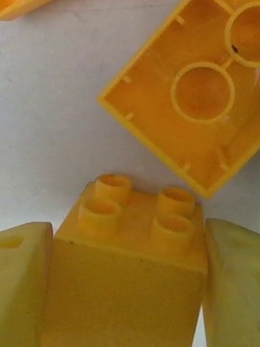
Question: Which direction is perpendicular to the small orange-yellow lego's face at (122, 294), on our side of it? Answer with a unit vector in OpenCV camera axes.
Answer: [-0.11, 0.32, -0.94]

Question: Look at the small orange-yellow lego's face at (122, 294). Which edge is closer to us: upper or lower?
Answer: The upper edge

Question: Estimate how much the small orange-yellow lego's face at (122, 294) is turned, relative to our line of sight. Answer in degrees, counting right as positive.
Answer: -9

